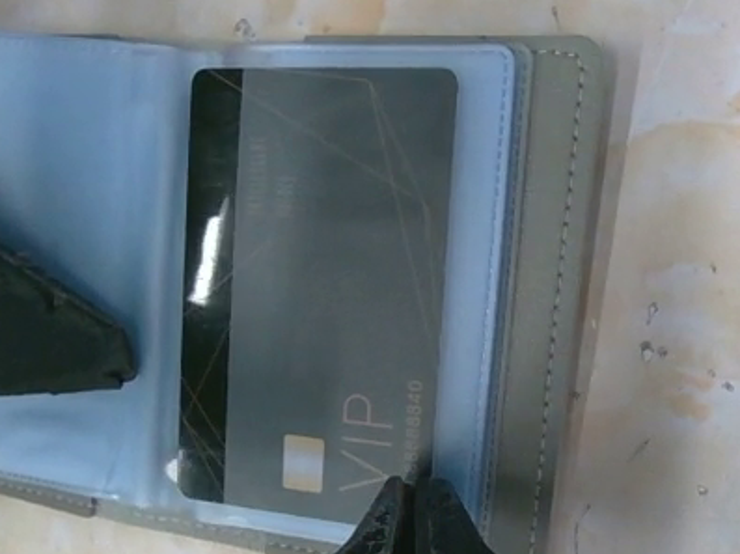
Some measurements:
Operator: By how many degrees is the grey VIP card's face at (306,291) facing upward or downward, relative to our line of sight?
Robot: down by 1 degree
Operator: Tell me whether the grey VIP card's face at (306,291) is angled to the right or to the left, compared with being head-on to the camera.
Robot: left
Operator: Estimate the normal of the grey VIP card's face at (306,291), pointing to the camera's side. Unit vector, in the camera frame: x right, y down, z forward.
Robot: x=-0.38, y=0.00, z=-0.93
